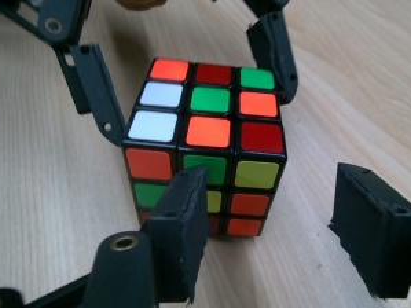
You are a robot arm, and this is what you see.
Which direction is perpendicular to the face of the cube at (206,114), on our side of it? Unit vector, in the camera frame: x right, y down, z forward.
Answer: [0.01, -0.63, -0.78]
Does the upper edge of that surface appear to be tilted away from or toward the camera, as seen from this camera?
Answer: away from the camera
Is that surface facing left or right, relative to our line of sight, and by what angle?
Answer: 1° right
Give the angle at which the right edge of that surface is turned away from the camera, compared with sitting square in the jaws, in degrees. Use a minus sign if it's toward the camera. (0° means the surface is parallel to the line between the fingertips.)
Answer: 6
